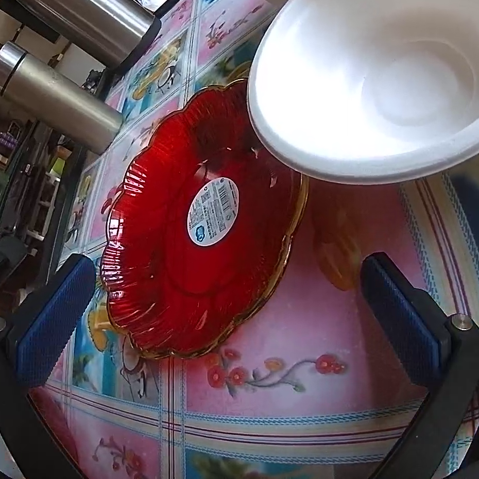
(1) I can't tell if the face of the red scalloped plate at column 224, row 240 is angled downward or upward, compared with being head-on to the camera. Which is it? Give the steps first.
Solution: Normal (right, down, forward): (-0.63, -0.30, -0.72)
Result: Upward.
